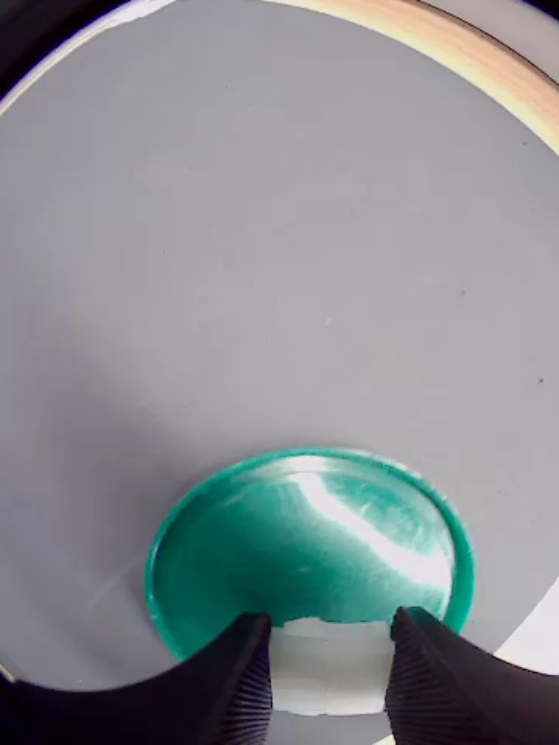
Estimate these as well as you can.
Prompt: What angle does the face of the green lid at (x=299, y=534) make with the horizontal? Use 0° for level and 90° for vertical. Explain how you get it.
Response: Normal (right, down, forward): x=0.03, y=-0.10, z=-0.99
Up: x=0.04, y=-0.09, z=-1.00
Result: 1°

